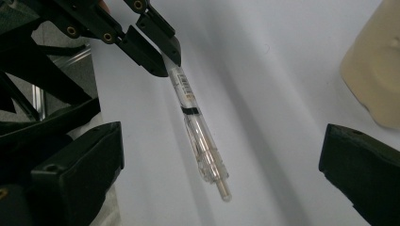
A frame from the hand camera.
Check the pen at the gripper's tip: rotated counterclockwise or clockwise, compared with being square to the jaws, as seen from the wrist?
CCW
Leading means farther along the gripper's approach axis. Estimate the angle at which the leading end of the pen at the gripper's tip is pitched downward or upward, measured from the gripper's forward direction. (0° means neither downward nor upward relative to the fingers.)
44° up
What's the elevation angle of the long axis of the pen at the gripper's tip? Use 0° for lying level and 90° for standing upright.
3°
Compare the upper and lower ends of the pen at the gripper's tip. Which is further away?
upper
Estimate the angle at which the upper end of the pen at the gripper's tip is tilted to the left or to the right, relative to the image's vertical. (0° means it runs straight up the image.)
21° left
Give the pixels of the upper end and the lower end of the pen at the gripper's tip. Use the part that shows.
[168, 52] and [226, 202]
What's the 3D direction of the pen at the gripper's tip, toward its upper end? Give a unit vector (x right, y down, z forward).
x=-0.34, y=-0.83, z=0.44
